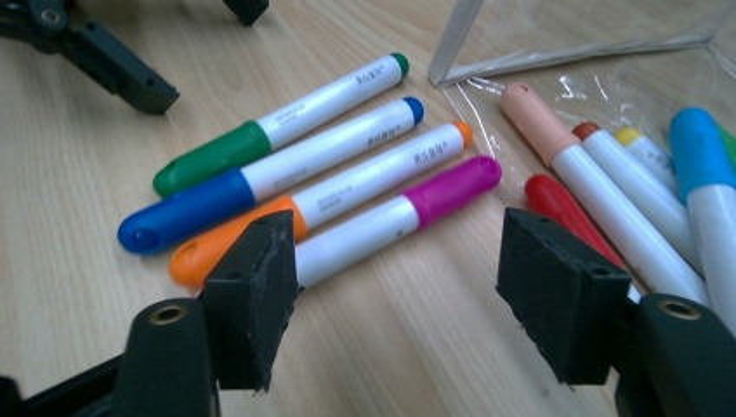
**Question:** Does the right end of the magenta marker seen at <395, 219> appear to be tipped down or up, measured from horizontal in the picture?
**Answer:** up

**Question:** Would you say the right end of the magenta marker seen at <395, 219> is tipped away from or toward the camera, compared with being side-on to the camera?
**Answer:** away

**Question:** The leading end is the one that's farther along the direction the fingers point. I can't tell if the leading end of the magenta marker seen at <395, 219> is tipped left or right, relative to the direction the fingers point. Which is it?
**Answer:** right

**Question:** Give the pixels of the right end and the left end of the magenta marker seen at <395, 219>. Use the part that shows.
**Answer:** <499, 165> and <294, 271>

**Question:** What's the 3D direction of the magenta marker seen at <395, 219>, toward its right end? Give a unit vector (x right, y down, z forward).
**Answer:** [0.85, -0.42, 0.32]

